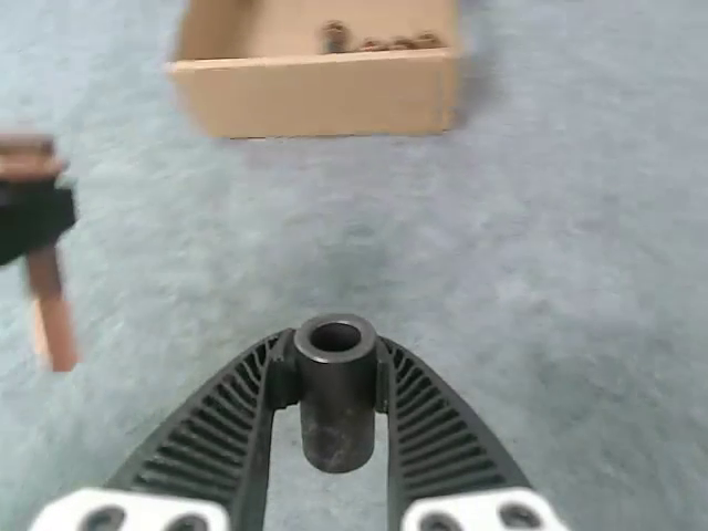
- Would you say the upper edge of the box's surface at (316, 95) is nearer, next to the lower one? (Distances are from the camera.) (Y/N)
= Y
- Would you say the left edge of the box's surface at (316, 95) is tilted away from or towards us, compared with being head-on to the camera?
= away
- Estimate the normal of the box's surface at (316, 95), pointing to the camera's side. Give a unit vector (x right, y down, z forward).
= (-0.09, 0.89, -0.46)
